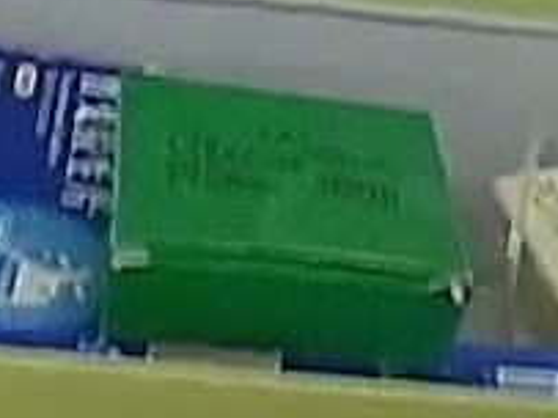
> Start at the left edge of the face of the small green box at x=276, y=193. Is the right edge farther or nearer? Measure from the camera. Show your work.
Normal (right, down, forward): x=0.09, y=-0.85, z=-0.52
Result: Farther.
